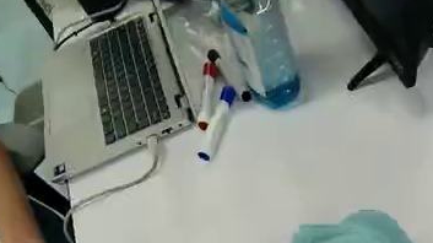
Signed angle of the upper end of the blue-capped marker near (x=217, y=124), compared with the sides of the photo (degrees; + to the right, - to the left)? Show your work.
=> Ends: upper (x=231, y=86); lower (x=204, y=160)
Result: 20
